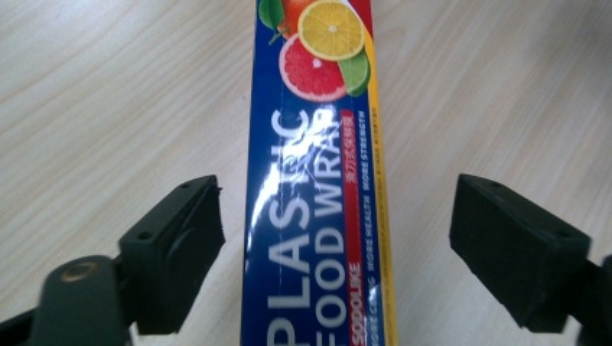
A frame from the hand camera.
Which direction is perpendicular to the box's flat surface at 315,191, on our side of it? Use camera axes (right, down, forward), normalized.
x=0.07, y=-0.30, z=-0.95

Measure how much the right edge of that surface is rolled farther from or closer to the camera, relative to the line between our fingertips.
farther by 4 degrees

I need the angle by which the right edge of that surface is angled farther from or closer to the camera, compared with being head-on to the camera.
farther by 6 degrees

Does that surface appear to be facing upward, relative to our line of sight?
yes

